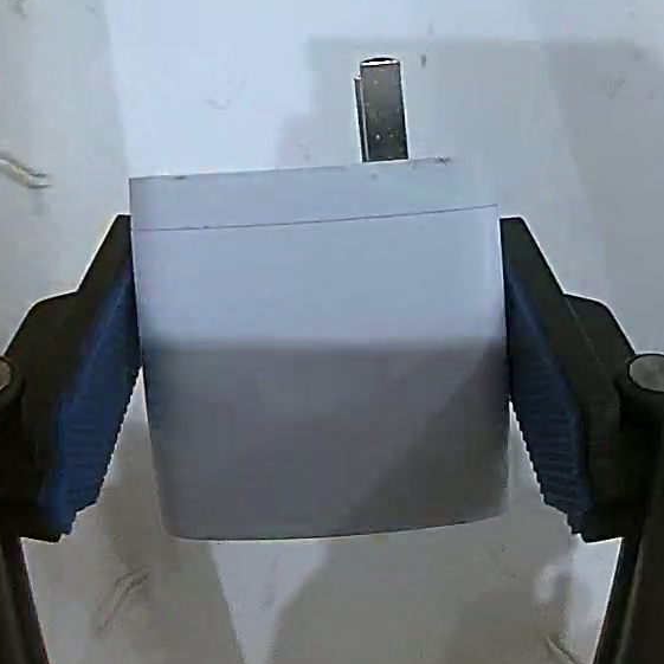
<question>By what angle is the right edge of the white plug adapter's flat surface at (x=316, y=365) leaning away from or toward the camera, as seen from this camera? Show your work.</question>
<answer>Normal (right, down, forward): [0.02, 0.10, -1.00]
Result: 0°</answer>
